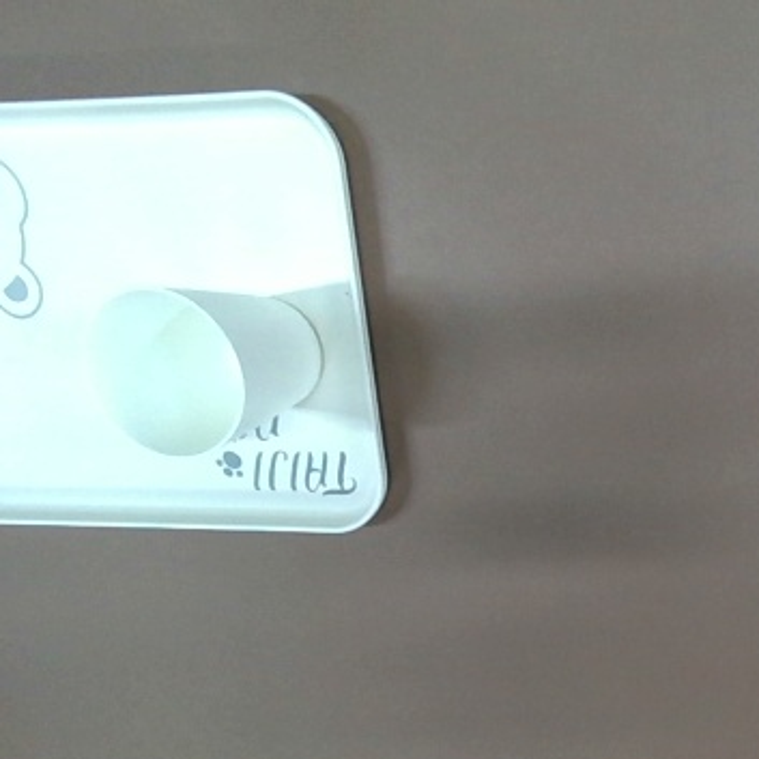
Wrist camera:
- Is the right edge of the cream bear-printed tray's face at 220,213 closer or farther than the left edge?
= Closer
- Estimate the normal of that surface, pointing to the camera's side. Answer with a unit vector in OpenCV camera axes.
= [-0.46, 0.17, -0.87]
